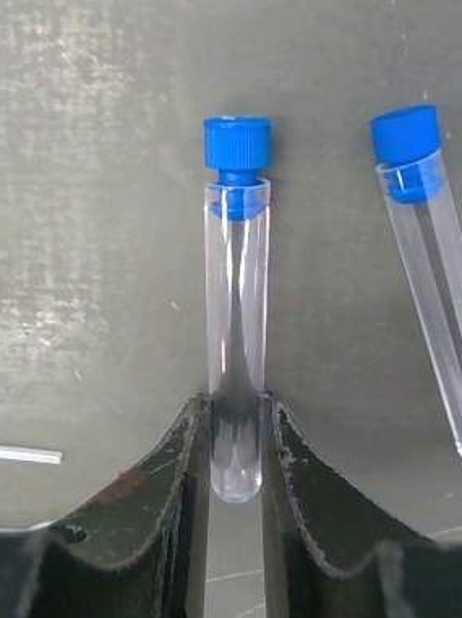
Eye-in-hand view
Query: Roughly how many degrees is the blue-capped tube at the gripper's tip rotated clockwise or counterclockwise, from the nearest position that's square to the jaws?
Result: CW by 1°
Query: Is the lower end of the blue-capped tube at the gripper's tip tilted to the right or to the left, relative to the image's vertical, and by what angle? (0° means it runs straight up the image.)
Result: left by 1°
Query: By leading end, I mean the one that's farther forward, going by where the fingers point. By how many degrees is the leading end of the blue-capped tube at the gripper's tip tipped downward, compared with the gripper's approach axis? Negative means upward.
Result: -65
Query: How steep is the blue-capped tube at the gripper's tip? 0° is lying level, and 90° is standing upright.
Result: 4°
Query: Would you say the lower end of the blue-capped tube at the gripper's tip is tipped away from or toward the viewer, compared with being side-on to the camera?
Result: away
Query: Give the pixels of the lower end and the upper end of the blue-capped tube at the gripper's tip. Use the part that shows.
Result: column 235, row 502 and column 240, row 117
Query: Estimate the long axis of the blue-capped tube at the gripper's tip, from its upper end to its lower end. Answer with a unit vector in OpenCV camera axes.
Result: [-0.01, 0.92, 0.39]
